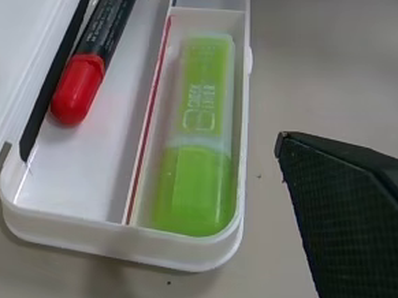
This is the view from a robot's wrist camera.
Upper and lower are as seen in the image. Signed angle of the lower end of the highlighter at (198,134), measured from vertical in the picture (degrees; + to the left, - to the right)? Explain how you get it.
Ends: lower (189,235); upper (207,33)
Result: 5
